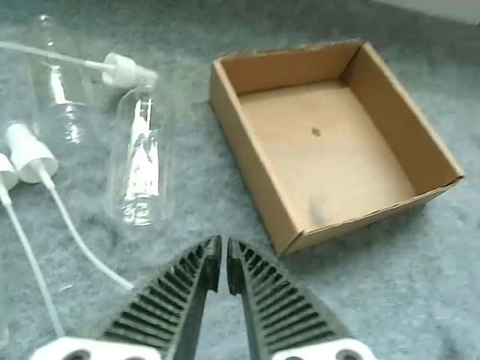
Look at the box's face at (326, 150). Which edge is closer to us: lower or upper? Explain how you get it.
Normal (right, down, forward): [0.19, -0.50, -0.85]
Result: lower
